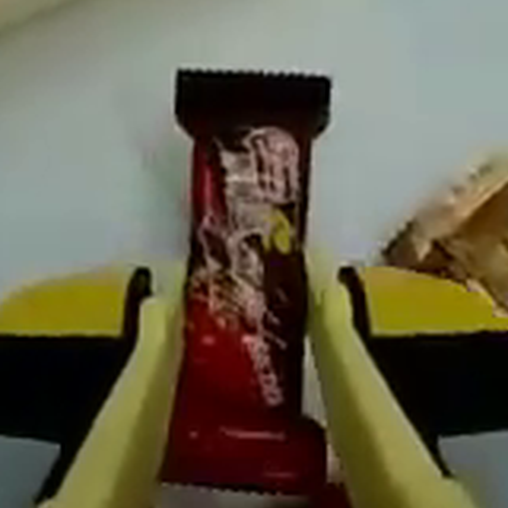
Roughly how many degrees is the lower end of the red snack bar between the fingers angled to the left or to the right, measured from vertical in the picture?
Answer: 2° left
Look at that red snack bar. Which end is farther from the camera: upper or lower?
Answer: upper
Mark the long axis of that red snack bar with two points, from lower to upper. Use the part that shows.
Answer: x=239, y=490 and x=254, y=73
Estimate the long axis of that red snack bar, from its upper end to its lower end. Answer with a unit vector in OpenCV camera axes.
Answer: [-0.03, 0.98, -0.21]
